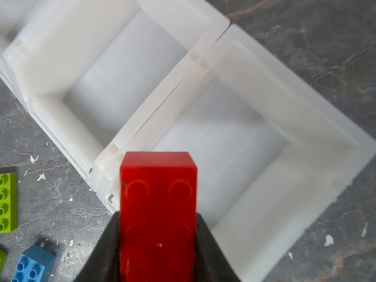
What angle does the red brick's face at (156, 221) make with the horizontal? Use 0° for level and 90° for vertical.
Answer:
11 degrees
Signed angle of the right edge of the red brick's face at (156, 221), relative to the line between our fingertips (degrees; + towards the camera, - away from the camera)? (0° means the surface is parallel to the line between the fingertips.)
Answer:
1
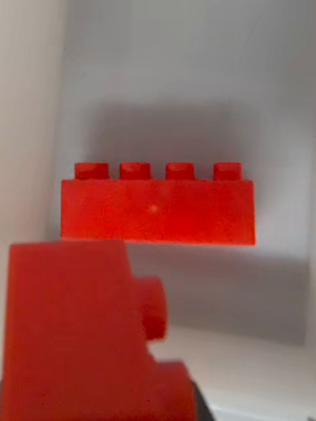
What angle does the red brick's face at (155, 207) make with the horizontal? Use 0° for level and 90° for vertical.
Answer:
4 degrees
